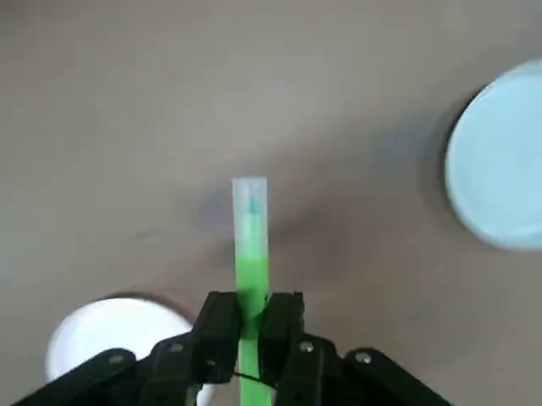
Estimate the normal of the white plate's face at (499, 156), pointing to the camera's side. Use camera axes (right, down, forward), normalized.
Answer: (0.02, 0.16, -0.99)
